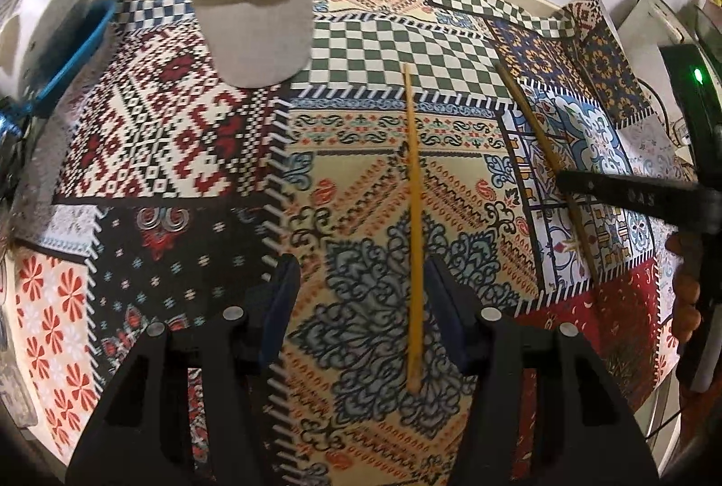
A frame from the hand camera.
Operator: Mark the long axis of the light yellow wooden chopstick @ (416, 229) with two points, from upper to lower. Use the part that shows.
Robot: (406, 64) and (412, 394)
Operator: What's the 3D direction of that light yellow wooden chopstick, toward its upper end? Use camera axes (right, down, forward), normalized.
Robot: [0.04, -0.98, 0.20]
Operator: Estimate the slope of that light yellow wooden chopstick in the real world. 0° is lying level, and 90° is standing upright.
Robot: 1°
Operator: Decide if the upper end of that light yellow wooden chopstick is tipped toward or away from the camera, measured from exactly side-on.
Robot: away from the camera
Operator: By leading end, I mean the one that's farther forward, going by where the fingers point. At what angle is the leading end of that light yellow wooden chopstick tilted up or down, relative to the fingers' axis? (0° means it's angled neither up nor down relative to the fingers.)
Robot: up by 52°
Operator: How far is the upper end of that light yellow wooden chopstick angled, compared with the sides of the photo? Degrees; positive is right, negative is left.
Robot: -1
